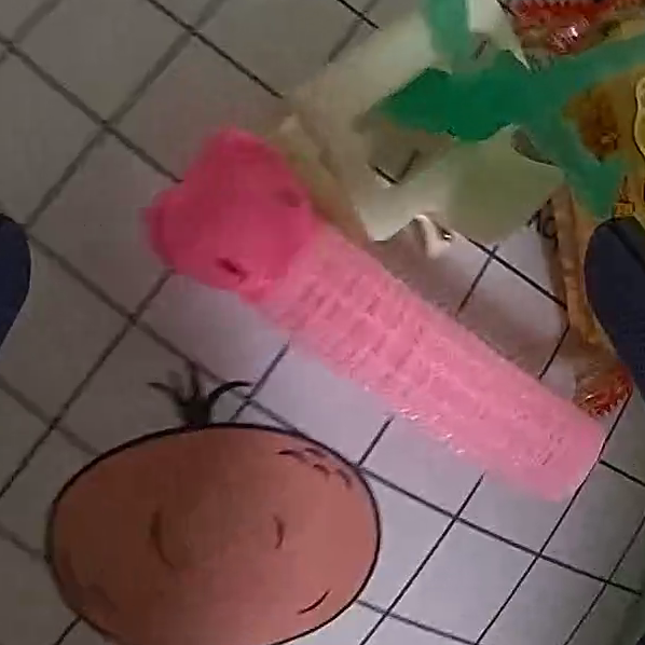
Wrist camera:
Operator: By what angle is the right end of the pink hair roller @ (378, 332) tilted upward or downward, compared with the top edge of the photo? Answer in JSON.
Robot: {"direction": "down", "degrees": 38}
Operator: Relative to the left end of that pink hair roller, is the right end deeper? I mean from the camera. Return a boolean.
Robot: True
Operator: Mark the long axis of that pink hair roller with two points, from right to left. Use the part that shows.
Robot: (584, 478) and (182, 168)
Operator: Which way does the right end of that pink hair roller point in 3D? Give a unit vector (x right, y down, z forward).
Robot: [0.74, 0.60, 0.32]
